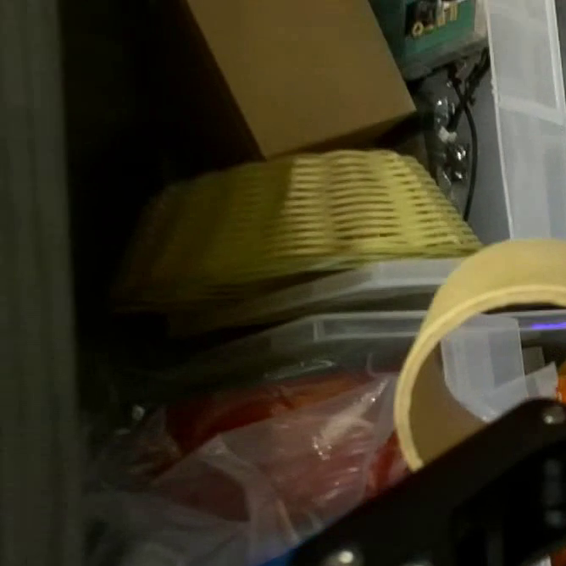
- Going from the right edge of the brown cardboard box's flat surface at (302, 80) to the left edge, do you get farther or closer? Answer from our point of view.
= closer
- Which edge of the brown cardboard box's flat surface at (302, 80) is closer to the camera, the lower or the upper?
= the lower edge
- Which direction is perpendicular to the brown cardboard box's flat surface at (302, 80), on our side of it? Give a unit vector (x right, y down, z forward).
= x=0.34, y=-0.11, z=-0.93
